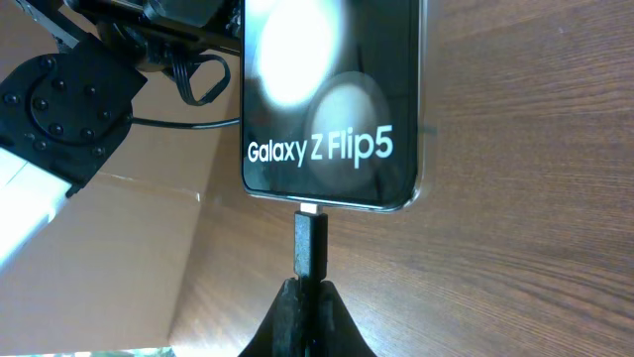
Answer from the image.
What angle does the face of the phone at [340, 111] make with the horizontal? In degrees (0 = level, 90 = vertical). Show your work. Normal (right, down, forward): (-0.65, 0.00, -0.76)
Up: (-0.74, -0.24, -0.63)
Result: 16°.
